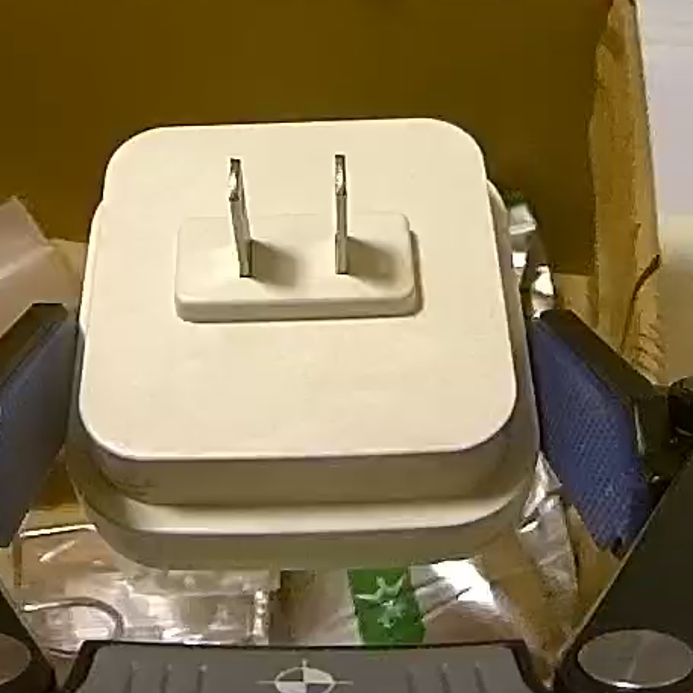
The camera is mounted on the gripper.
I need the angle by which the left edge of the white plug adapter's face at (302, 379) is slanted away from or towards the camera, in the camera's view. Away by 4°
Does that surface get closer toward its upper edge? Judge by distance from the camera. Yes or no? No
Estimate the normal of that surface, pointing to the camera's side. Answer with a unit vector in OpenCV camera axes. x=-0.04, y=-0.51, z=-0.86
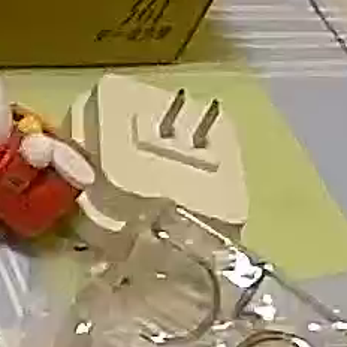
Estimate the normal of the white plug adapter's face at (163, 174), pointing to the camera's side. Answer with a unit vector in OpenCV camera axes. x=0.43, y=-0.64, z=-0.63
